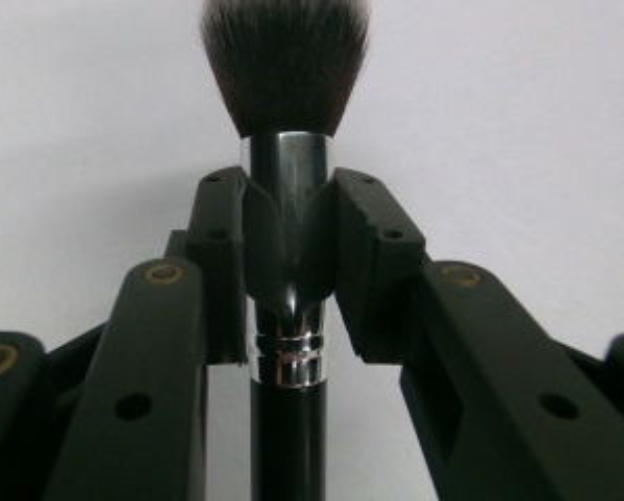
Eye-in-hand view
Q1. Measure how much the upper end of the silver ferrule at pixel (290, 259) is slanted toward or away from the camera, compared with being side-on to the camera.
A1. Away by 2 degrees.

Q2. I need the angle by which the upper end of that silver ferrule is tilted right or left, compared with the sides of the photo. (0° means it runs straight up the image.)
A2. 0 degrees.

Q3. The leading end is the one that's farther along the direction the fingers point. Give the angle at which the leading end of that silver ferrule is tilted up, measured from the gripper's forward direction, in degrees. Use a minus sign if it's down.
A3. 69

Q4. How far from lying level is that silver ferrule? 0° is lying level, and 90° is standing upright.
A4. 6 degrees.

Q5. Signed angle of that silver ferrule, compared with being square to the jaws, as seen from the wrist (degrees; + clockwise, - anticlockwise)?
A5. 1

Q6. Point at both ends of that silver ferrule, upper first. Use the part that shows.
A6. (290, 132) and (289, 387)

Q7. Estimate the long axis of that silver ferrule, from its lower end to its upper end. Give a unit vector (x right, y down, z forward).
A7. [0.00, -1.00, 0.06]

